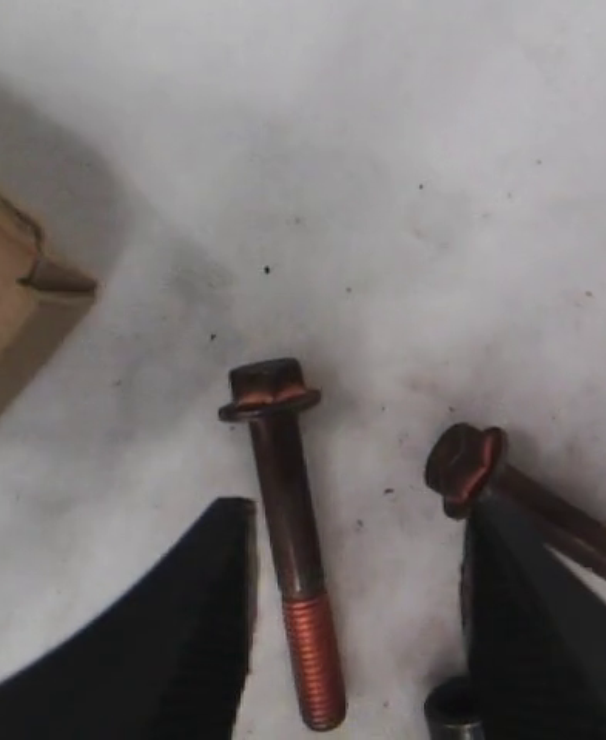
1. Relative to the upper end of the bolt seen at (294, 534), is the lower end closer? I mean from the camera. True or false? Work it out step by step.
Ends: lower (325, 730); upper (266, 360)
Axis, upper to lower (right, down, forward): [0.15, 0.98, 0.14]
Result: false
